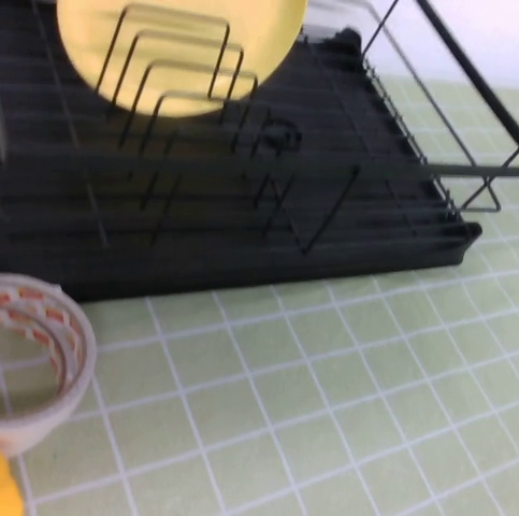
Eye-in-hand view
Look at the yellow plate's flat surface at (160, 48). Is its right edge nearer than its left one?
No.
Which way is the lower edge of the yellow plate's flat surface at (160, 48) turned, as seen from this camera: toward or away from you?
Away from me.
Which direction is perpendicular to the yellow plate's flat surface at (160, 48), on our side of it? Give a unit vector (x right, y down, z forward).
[0.44, 0.63, -0.64]
